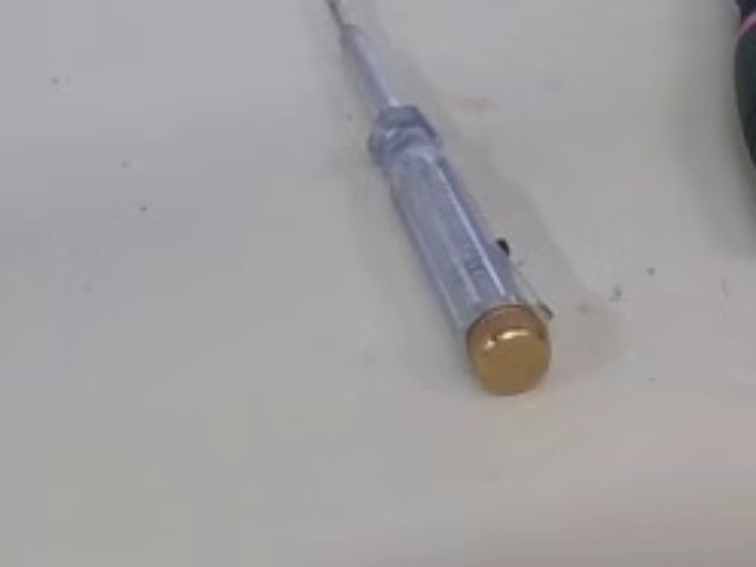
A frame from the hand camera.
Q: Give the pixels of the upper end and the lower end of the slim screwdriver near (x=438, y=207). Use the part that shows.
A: (x=333, y=0) and (x=531, y=388)
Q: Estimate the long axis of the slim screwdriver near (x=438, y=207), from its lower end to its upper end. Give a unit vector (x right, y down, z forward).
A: (-0.22, -0.52, 0.82)
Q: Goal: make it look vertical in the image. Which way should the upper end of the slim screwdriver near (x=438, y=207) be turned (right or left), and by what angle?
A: Turn it 27° right
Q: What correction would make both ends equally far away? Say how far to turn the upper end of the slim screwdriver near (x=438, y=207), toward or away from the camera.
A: Turn it 59° toward the camera
